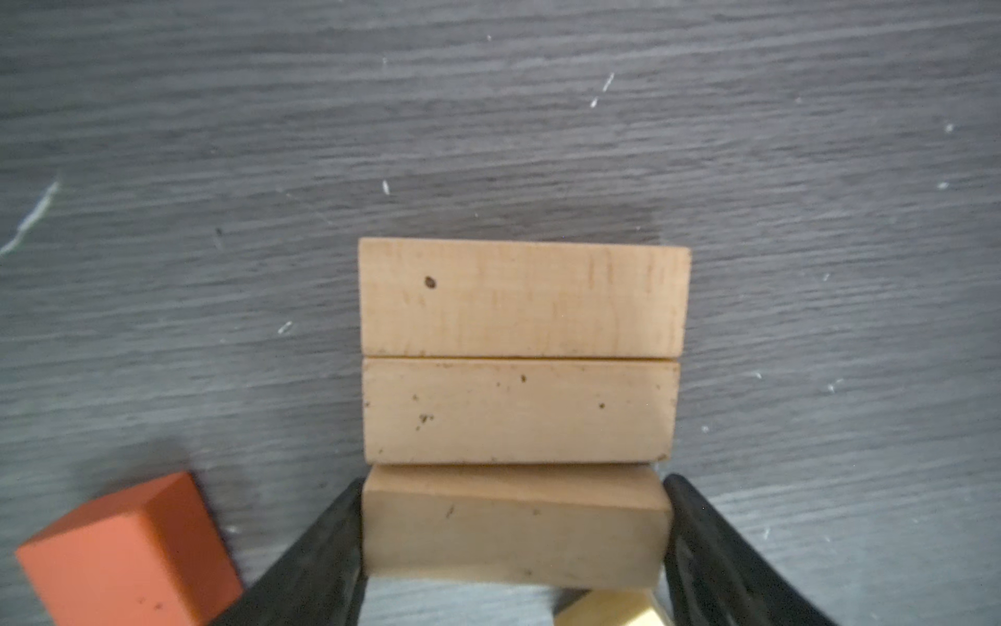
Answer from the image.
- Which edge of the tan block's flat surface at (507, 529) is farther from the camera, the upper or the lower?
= The lower edge
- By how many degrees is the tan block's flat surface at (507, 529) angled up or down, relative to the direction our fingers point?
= 22° up
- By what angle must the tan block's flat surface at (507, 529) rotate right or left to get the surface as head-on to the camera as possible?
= Turn it 1° right
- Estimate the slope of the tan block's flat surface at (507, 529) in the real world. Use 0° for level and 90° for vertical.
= 6°
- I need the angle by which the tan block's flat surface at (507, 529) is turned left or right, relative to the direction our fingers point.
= 2° left
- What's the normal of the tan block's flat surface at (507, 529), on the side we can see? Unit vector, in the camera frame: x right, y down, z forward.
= x=-0.04, y=0.12, z=-0.99
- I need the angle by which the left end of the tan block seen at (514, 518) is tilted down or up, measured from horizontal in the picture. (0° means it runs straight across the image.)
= 1° up
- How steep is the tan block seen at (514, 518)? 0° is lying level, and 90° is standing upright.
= 4°
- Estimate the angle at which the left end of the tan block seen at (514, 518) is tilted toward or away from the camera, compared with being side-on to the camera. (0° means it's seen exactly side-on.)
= 3° toward the camera
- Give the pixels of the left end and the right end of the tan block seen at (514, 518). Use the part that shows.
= (359, 514) and (672, 522)
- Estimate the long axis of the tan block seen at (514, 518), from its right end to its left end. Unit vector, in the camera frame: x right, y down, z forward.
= x=-1.00, y=-0.03, z=0.01
